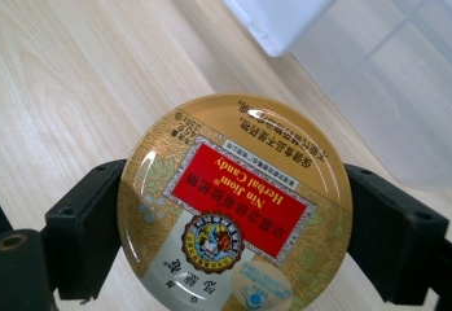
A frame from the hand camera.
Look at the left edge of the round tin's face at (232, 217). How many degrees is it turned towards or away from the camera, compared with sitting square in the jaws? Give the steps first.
Normal (right, down, forward): (0.04, -0.06, -1.00)
Line between the fingertips: (1.00, 0.01, 0.10)
Result: away by 3°
